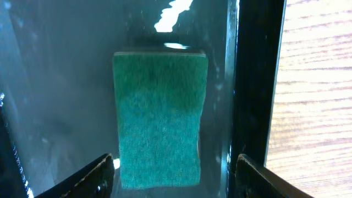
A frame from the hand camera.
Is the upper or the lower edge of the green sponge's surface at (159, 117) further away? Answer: lower
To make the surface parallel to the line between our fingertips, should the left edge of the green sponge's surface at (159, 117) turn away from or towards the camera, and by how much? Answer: turn it away from the camera by 6°
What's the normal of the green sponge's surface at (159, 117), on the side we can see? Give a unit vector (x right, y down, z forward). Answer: (0.10, 0.28, -0.96)
